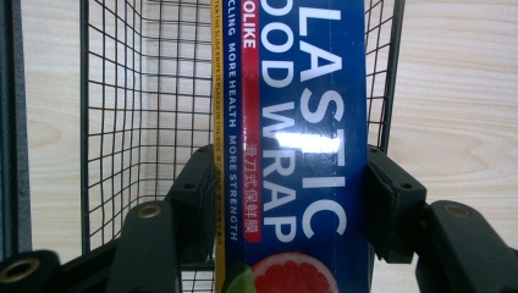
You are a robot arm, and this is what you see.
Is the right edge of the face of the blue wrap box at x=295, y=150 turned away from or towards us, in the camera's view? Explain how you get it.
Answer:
Normal (right, down, forward): [0.14, -0.05, -0.99]
Result: Away.
